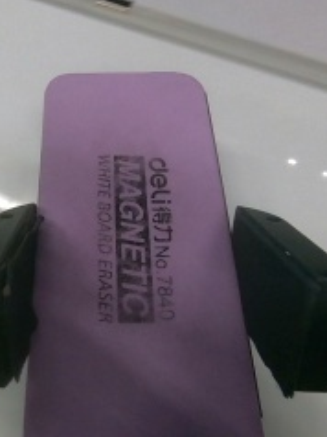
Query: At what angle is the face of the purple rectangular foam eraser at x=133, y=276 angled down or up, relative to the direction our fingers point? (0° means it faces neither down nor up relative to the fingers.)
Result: up by 43°
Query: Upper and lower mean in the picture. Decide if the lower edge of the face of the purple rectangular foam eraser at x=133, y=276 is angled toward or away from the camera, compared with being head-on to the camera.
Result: toward
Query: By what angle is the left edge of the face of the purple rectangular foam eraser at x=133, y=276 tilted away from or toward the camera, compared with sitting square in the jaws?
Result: away by 2°
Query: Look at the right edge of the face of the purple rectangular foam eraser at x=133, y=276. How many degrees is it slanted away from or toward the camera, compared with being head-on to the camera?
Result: away by 3°
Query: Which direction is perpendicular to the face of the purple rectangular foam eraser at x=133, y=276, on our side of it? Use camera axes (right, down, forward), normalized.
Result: x=0.12, y=-0.43, z=-0.90
